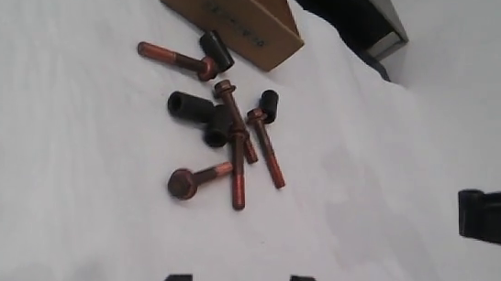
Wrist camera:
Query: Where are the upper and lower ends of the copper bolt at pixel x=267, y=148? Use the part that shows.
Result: x=253, y=109 and x=281, y=187
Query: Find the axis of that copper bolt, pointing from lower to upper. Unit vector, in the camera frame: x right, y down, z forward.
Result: [-0.33, -0.92, 0.23]
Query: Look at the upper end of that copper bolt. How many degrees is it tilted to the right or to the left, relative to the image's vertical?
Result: left by 20 deg
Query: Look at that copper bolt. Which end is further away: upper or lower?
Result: upper
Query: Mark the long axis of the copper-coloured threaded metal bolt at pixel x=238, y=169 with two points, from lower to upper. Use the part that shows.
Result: x=239, y=210 and x=237, y=128
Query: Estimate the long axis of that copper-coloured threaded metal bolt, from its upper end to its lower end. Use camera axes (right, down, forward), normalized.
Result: [0.03, 0.81, -0.58]
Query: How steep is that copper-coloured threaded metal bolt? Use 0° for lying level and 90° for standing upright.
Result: 4 deg
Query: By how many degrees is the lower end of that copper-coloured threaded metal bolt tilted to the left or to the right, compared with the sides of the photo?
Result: right by 1 deg
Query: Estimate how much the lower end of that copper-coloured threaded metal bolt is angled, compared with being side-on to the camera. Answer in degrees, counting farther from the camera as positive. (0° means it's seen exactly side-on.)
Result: -32
